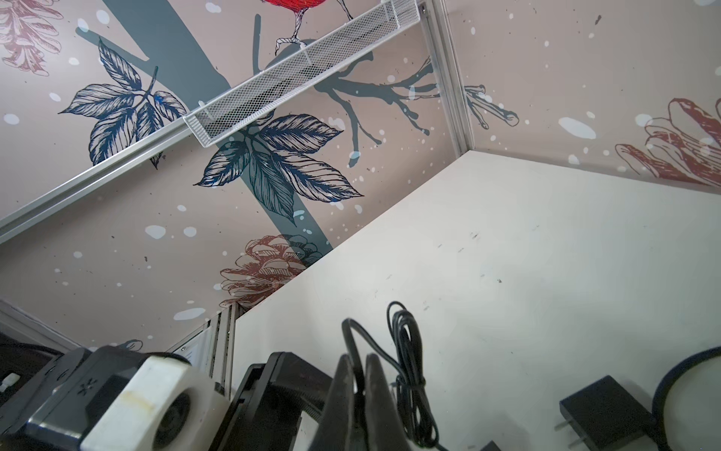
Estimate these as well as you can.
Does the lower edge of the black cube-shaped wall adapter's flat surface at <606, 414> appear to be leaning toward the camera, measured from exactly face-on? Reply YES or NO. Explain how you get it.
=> Normal (right, down, forward): [-0.44, -0.74, -0.51]
Result: YES
